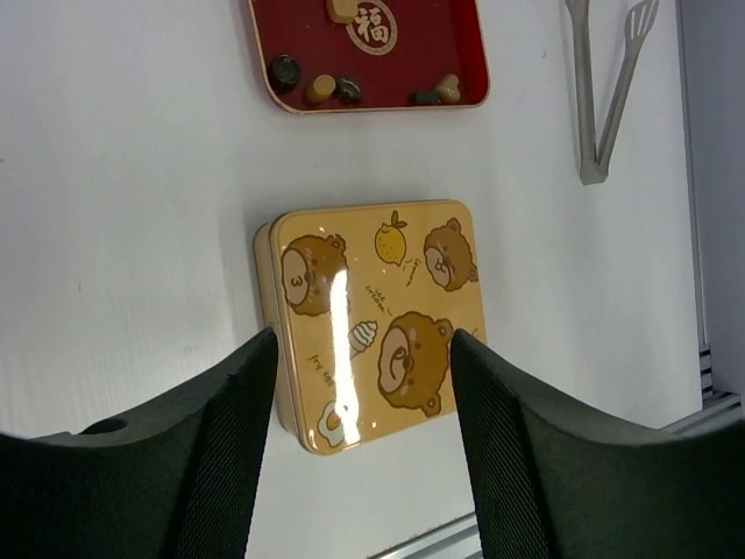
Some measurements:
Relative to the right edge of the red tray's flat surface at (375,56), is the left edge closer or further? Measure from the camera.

Closer

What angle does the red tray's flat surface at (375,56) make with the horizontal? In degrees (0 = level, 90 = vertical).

0 degrees

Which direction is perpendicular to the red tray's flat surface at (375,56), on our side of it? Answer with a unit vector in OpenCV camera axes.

(0.48, -0.02, -0.88)

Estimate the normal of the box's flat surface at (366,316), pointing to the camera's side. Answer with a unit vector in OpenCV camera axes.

(0.47, -0.02, -0.88)

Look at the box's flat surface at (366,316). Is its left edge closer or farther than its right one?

Closer

